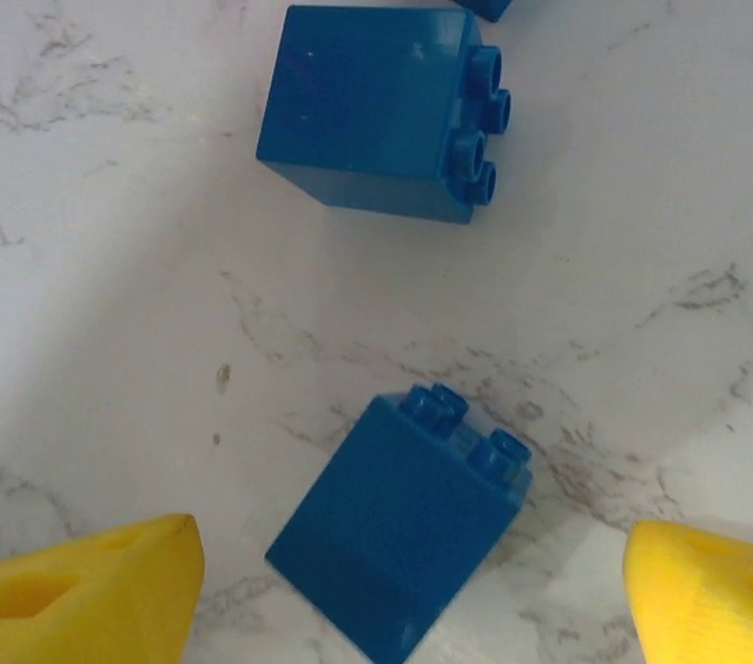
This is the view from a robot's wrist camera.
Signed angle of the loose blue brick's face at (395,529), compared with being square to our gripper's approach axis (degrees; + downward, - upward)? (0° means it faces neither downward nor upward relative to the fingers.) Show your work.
Normal (right, down, forward): (-0.34, -0.06, -0.94)
Fingers: (0.07, -0.41, 0.91)
Result: -28
